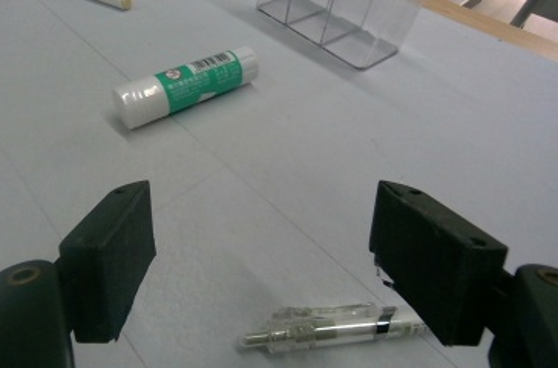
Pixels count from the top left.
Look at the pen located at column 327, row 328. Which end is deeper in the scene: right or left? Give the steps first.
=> Ends: right column 423, row 316; left column 239, row 338
Axis, left to right (right, down, forward): x=0.97, y=-0.07, z=0.24
Result: the right end
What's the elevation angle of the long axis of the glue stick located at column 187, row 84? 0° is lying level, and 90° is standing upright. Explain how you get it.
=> Ends: left column 117, row 111; right column 256, row 58
Axis, right to left (right, down, forward): x=-0.76, y=0.44, z=-0.48
Up: x=0.17, y=-0.61, z=-0.77
Result: 2°
